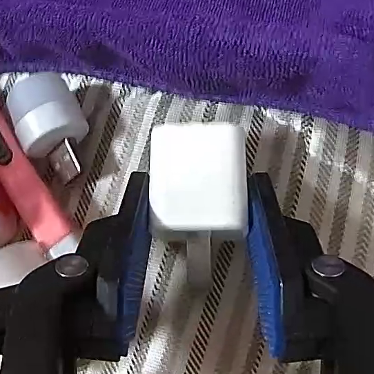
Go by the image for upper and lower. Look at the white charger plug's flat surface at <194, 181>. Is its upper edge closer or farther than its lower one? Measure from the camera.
farther
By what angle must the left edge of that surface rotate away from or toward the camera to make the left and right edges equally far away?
turn it toward the camera by 5 deg
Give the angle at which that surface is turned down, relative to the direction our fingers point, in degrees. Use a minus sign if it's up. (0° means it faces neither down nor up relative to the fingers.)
-43
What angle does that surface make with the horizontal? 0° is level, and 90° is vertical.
2 deg
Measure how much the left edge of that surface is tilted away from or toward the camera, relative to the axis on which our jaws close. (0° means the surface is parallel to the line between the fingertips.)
away from the camera by 4 deg
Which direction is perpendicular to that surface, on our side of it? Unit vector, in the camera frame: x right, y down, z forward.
x=-0.10, y=-0.22, z=-0.97
